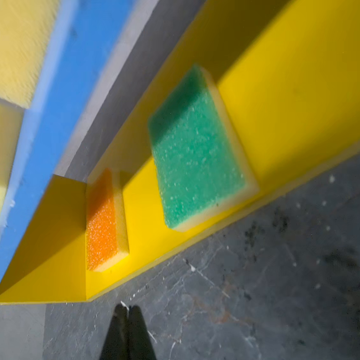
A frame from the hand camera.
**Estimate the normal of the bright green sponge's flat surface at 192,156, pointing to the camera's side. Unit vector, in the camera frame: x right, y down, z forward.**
x=-0.69, y=-0.23, z=-0.69

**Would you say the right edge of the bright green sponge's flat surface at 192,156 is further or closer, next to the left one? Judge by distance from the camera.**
closer

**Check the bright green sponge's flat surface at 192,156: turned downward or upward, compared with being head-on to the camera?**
up

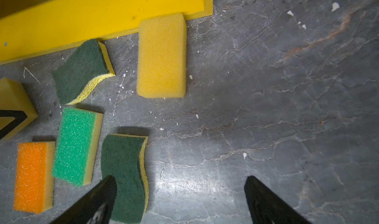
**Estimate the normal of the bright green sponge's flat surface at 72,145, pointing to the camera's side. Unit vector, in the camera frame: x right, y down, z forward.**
x=-0.18, y=-0.04, z=-0.98

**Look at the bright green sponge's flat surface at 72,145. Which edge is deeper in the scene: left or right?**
left

